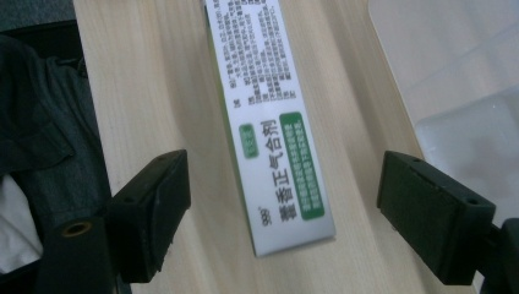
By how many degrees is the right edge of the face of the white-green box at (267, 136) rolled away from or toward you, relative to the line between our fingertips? Away from me by 6 degrees
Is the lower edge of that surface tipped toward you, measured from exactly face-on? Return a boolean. True
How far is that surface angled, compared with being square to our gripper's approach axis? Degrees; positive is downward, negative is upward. -27
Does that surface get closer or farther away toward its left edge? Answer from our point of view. Closer
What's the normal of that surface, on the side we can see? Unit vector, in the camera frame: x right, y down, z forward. [0.11, -0.16, -0.98]
